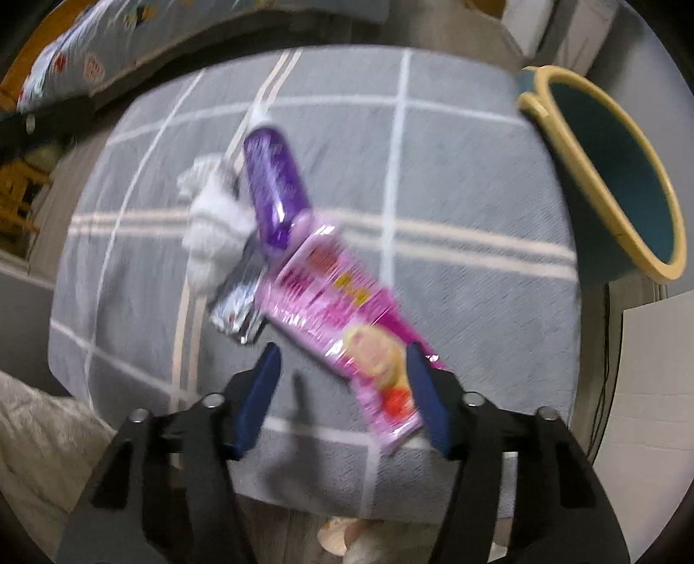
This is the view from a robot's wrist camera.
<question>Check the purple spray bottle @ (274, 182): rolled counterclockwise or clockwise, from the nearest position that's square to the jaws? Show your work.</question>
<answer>Ends: upper (258, 104); lower (292, 260)
Axis, lower to upper (right, down, forward): [-0.30, -0.92, 0.27]
Fingers: [-0.01, -0.25, 0.97]
Result: Counterclockwise</answer>
